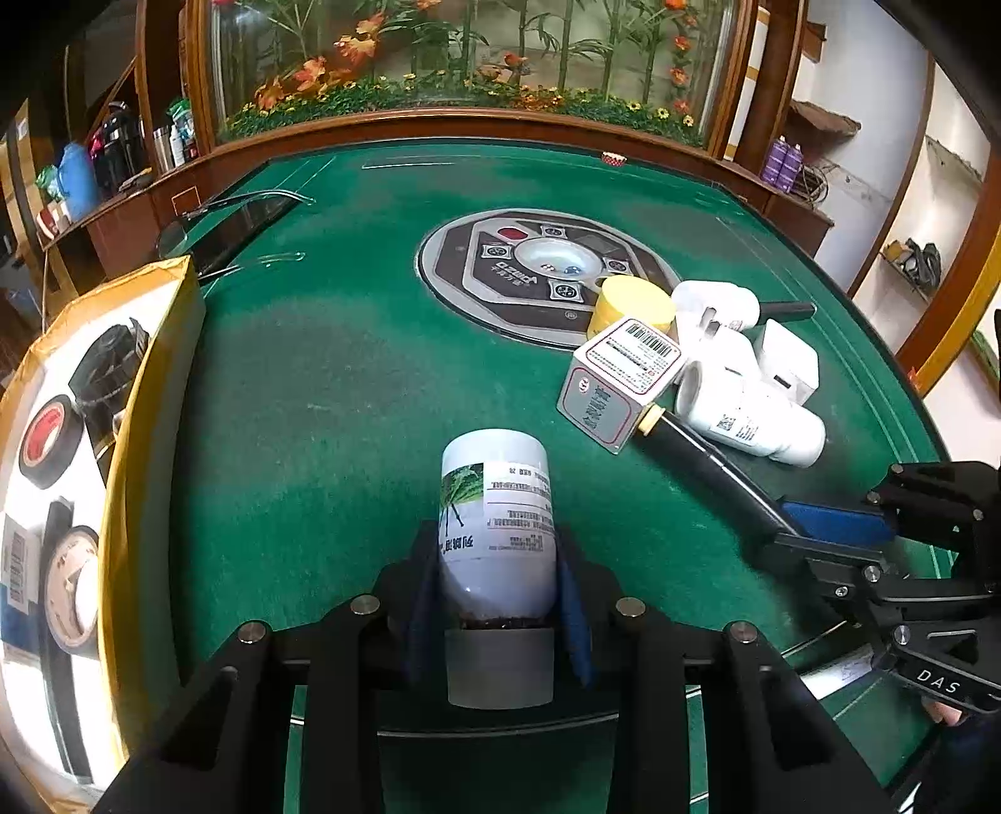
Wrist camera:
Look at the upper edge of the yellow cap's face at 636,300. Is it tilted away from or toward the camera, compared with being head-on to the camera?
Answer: away from the camera
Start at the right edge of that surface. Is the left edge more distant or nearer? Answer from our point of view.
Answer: nearer
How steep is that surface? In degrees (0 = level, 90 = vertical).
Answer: 4 deg
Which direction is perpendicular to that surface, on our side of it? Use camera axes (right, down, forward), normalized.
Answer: x=0.09, y=-0.57, z=-0.81
